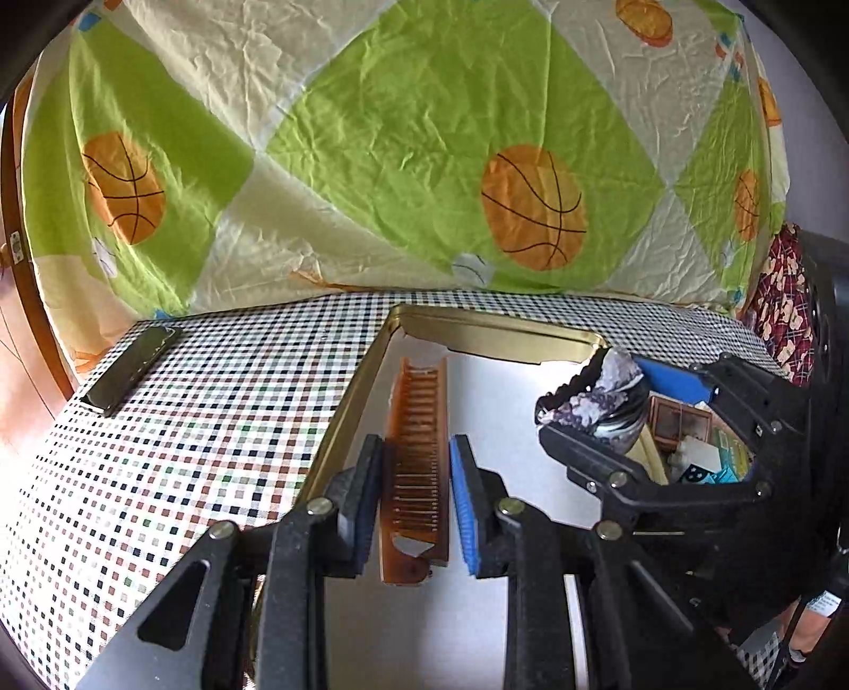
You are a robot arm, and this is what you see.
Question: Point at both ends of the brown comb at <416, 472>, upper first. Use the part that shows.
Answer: <421, 358> and <410, 585>

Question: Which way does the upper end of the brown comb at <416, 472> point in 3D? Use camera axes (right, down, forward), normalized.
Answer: x=0.02, y=-0.70, z=0.71

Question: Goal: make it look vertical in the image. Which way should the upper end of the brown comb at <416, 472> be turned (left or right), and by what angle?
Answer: Turn it 3 degrees left.

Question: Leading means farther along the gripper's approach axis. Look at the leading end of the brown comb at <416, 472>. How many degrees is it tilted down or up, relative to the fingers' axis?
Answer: 33 degrees up.

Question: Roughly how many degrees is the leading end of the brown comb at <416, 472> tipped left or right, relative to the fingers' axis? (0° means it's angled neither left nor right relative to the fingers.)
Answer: 3 degrees right.

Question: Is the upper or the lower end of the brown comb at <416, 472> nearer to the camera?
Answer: The lower end.

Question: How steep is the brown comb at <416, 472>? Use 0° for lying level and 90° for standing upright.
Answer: 11 degrees.

